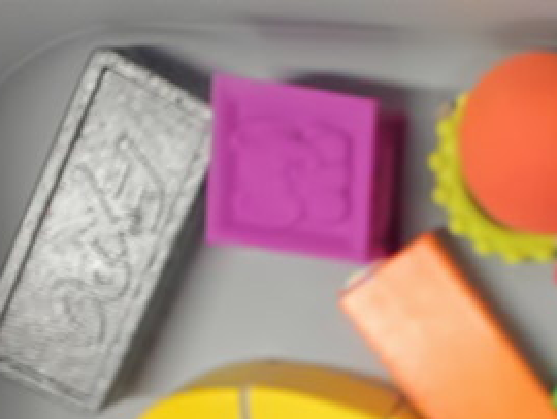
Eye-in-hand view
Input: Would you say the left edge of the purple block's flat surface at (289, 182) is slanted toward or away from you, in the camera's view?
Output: Away.
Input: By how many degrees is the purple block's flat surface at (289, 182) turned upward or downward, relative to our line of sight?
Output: Up by 1 degree.
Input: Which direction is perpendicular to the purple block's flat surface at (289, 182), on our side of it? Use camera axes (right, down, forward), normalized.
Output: x=-0.26, y=0.01, z=-0.96
